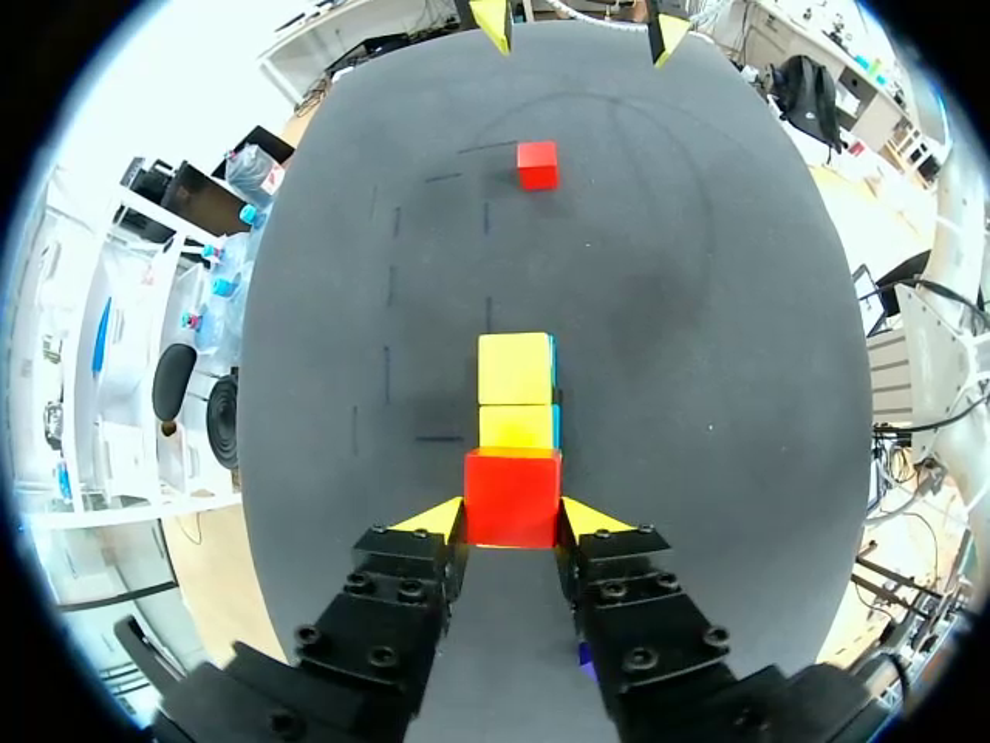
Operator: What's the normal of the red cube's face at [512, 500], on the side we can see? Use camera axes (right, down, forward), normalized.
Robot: (-0.16, -0.09, -0.98)
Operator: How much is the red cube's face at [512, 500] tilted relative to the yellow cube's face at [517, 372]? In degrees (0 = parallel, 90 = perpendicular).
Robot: 3 degrees
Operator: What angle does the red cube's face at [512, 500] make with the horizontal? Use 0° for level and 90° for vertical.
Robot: 4 degrees
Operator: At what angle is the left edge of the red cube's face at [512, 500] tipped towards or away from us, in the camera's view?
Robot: 6 degrees away
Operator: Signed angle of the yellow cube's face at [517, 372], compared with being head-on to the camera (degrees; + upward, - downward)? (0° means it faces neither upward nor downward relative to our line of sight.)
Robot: 7
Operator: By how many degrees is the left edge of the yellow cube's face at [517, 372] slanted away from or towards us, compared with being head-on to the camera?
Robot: 7 degrees away
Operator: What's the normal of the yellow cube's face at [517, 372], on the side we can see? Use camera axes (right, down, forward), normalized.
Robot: (-0.19, -0.13, -0.97)
